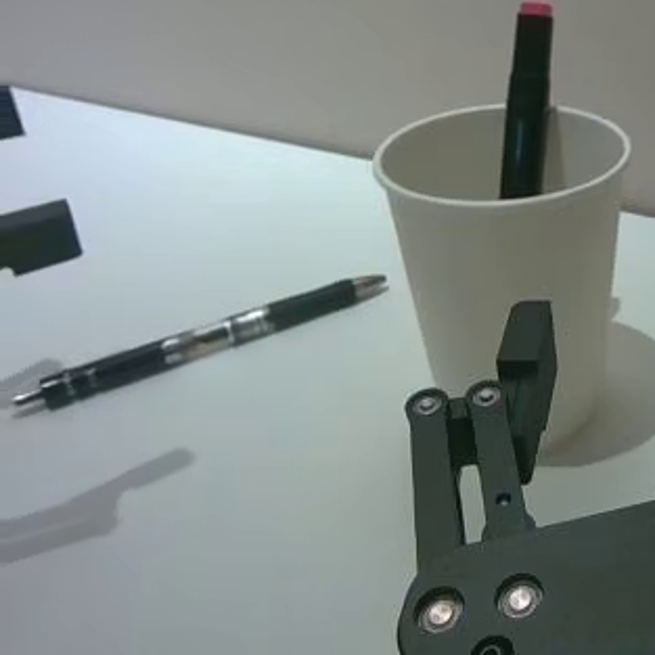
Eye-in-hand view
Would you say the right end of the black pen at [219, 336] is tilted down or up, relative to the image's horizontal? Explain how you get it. Ends: right [385, 279]; left [13, 405]
Result: Up
